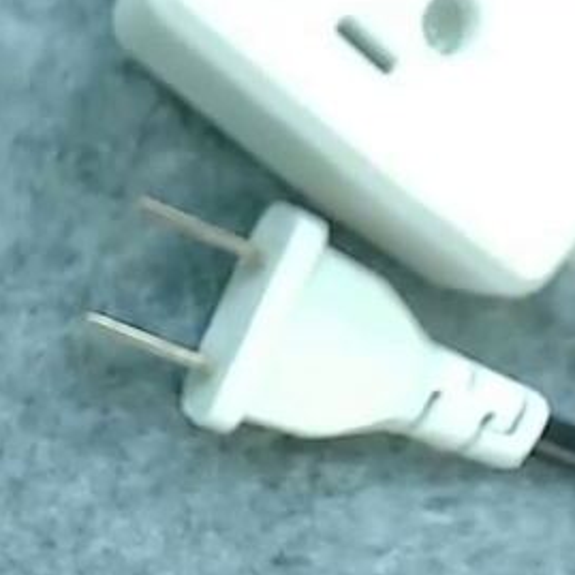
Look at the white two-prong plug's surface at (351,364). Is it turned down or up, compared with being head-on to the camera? Down
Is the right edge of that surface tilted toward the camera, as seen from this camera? Nope
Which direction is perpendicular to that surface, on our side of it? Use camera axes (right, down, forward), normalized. [0.44, 0.16, -0.89]
